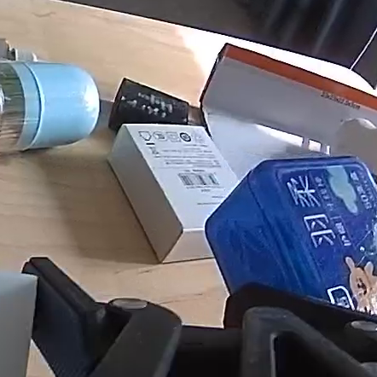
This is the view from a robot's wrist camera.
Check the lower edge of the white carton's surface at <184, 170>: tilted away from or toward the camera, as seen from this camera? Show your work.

Normal (right, down, forward): (0.44, -0.70, -0.56)
Result: Toward the camera.

